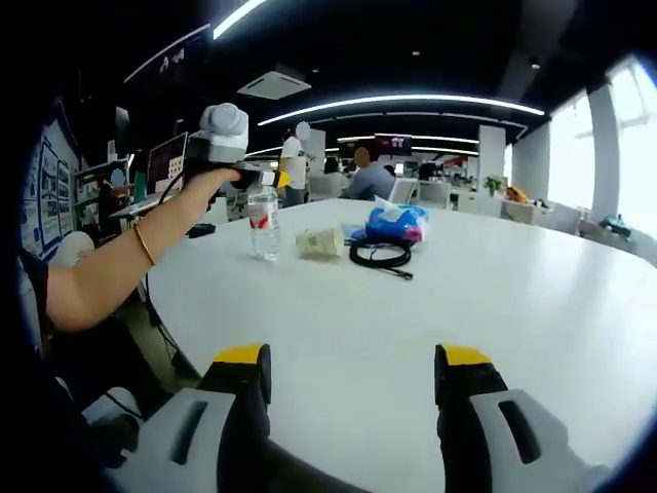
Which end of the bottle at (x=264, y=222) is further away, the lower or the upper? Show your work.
Ends: upper (x=261, y=185); lower (x=268, y=259)
Axis, lower to upper (right, down, forward): x=-0.02, y=-0.93, z=-0.36
Result: Lower.
